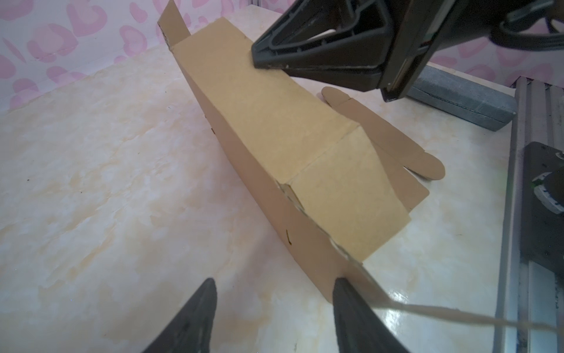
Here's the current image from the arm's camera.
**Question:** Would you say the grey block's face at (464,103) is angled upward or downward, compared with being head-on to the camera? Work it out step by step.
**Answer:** Normal (right, down, forward): [-0.57, 0.53, -0.63]
Result: downward

